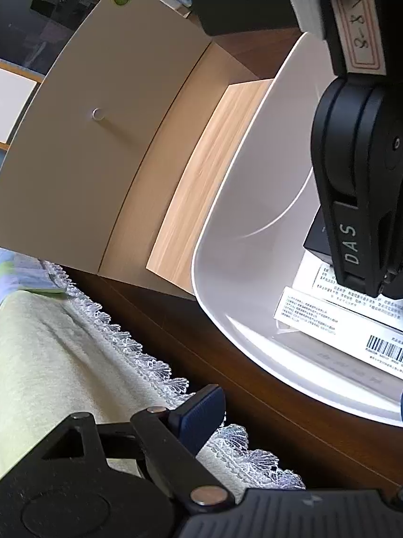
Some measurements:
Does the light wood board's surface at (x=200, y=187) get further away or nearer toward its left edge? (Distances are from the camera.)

Further away

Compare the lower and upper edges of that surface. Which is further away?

The upper edge

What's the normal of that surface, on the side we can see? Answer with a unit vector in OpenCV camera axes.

x=-0.73, y=-0.24, z=-0.64

